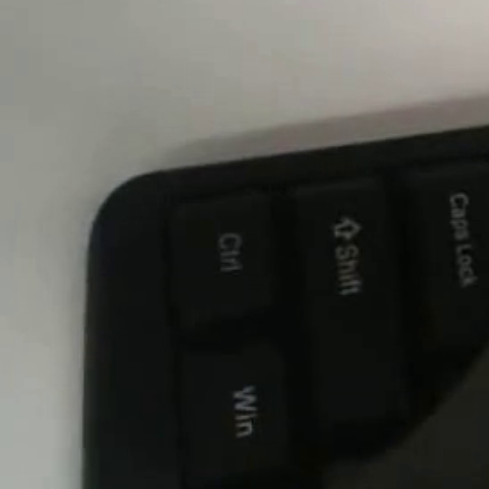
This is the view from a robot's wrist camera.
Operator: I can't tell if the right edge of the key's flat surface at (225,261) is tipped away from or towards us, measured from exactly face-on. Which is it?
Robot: towards
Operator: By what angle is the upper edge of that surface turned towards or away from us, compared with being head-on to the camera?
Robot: 6 deg away
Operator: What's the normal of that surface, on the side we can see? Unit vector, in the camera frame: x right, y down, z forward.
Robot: x=-0.38, y=-0.12, z=-0.92
